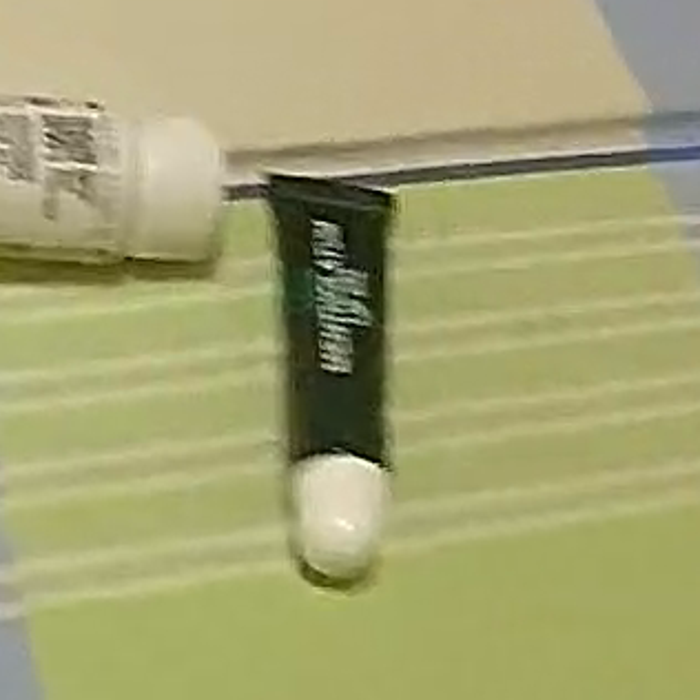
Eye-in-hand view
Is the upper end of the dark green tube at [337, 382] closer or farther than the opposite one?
Farther

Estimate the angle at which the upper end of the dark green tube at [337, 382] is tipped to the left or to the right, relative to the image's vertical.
Left by 1 deg

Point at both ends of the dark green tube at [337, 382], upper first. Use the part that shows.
[330, 175] and [339, 588]

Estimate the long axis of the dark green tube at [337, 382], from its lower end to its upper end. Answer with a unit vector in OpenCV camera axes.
[-0.03, -0.76, 0.65]

